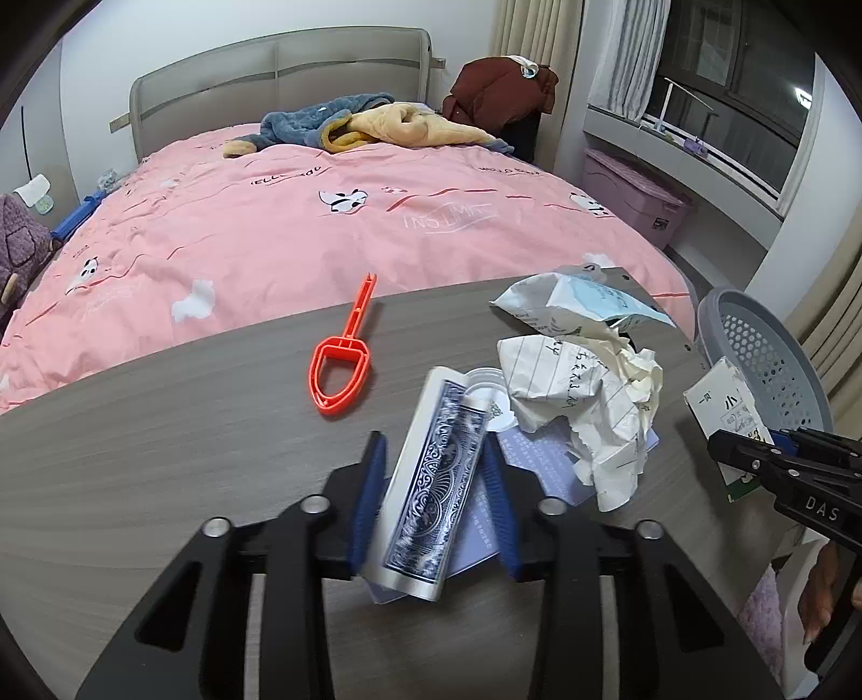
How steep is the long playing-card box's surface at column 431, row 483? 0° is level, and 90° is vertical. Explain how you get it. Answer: Normal (right, down, forward): (0.29, -0.60, -0.75)
Up: (0.08, -0.65, -0.75)
Result: 12°.
